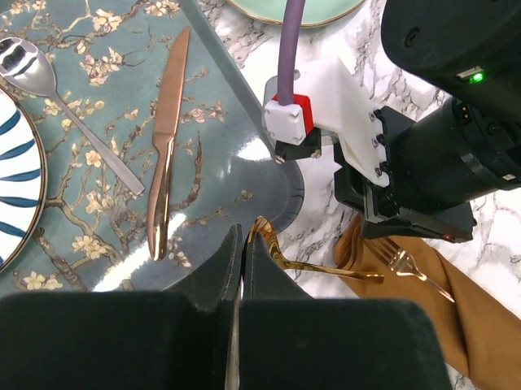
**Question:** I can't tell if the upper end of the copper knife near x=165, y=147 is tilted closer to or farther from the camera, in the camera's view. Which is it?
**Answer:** farther

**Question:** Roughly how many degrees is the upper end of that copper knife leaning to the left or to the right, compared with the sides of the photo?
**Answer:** 6° right

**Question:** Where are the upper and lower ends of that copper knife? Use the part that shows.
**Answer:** x=178, y=24 and x=154, y=260

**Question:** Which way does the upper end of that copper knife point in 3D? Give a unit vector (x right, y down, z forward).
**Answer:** x=0.07, y=-0.99, z=0.12

